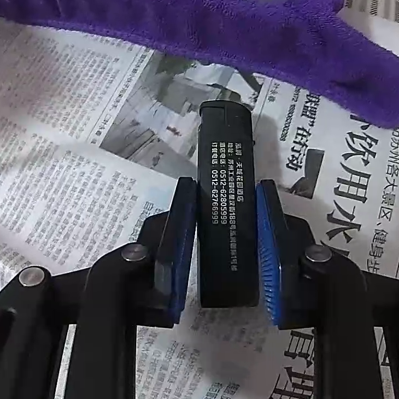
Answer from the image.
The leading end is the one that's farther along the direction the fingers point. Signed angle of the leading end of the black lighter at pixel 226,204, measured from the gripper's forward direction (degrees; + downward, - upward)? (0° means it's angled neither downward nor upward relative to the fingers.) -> -47
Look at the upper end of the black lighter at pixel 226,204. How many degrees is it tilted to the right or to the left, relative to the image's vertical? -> 0°
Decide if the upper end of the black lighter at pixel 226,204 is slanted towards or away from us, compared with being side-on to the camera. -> away
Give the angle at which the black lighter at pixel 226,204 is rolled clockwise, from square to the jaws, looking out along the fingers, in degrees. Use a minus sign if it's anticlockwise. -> 0
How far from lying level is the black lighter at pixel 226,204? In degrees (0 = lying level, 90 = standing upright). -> 2°
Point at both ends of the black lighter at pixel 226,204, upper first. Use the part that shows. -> 226,100 and 226,308
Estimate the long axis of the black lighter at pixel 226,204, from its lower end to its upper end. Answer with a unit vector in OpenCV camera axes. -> (0.03, -0.98, 0.20)
